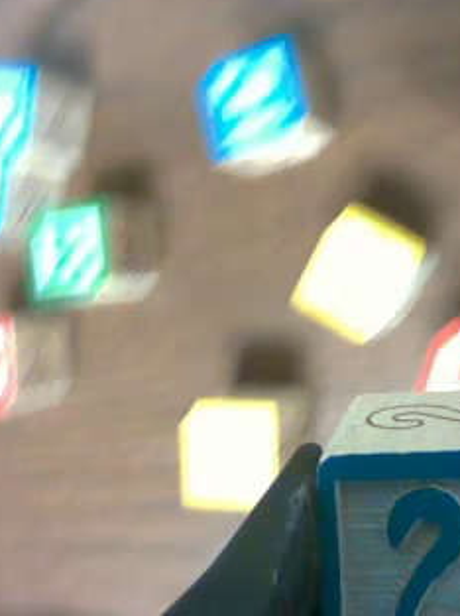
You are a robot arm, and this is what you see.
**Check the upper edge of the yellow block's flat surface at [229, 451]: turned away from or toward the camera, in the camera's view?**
toward

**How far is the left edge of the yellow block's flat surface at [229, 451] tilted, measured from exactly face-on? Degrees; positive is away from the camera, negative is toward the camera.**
28

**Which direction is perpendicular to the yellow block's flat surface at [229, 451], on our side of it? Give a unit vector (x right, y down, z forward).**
x=-0.46, y=0.07, z=-0.89

